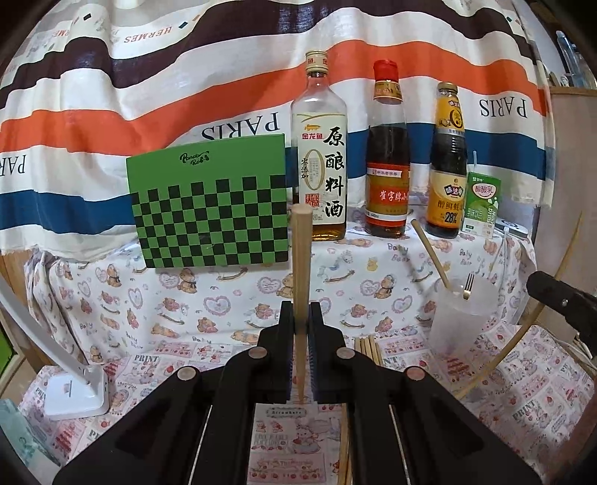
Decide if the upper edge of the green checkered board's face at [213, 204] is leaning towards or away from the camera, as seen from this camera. towards
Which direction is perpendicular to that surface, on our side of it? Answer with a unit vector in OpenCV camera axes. [0.10, 0.39, -0.92]
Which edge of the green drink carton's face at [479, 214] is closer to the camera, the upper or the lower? upper
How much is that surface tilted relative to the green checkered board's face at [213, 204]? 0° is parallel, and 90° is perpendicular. 46°
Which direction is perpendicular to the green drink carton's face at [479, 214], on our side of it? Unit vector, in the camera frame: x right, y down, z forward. [-0.64, 0.26, -0.72]
